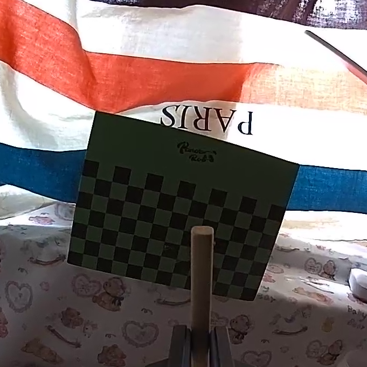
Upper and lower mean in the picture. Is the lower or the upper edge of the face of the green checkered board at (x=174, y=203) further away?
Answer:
lower
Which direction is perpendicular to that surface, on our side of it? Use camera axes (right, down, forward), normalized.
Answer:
x=0.06, y=0.15, z=-0.99
